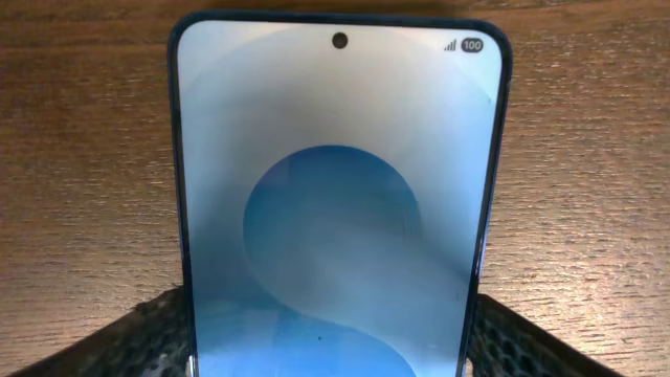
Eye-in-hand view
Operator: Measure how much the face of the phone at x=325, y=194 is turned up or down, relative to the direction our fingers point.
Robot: 11° up
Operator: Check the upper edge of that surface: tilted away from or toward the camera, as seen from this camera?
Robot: toward
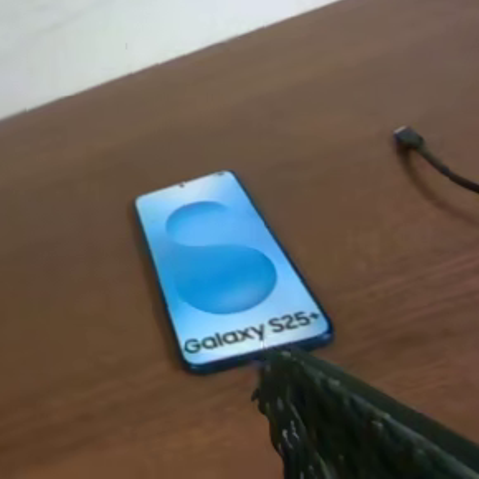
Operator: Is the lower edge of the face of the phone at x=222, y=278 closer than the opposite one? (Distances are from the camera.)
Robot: yes
